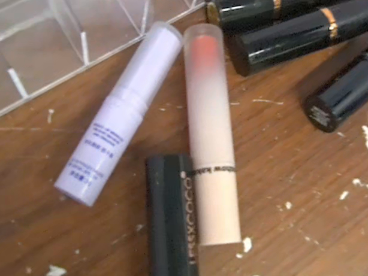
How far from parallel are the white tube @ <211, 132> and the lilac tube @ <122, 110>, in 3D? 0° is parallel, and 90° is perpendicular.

30°

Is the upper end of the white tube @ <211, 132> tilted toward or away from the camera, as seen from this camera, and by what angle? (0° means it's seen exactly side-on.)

away by 16°

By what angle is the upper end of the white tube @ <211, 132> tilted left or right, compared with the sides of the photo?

left by 5°

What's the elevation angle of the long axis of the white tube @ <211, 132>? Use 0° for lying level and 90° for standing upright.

2°

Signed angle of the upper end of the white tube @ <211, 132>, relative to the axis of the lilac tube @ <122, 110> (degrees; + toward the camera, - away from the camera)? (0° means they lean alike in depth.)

6

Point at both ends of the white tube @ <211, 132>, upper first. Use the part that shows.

<201, 24> and <221, 244>

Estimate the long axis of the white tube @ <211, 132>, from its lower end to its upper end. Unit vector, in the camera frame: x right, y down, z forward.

(-0.07, -0.96, 0.26)

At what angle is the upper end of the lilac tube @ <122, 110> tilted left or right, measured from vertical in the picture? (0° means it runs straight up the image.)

right by 29°

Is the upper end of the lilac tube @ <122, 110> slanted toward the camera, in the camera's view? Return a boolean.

false

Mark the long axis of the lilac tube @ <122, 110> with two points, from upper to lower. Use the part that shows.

<170, 25> and <72, 198>

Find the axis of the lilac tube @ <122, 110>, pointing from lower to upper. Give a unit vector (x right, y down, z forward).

(0.43, -0.84, 0.33)

